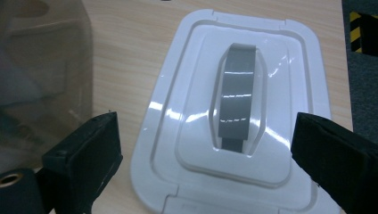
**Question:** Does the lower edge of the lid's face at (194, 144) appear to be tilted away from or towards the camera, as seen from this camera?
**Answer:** towards the camera

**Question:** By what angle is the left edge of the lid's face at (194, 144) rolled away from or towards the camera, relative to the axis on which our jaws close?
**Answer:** away from the camera by 2 degrees

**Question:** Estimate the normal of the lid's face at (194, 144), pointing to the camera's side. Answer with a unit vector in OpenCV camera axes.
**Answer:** [-0.02, -0.47, -0.88]

